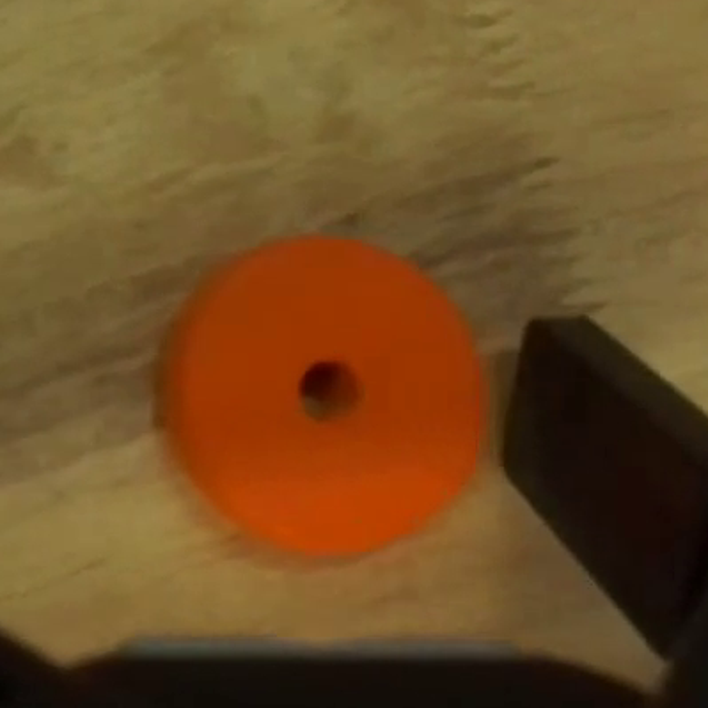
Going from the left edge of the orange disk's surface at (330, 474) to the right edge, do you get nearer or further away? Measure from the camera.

further away

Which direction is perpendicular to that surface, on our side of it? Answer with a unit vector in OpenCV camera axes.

x=0.35, y=0.02, z=-0.94

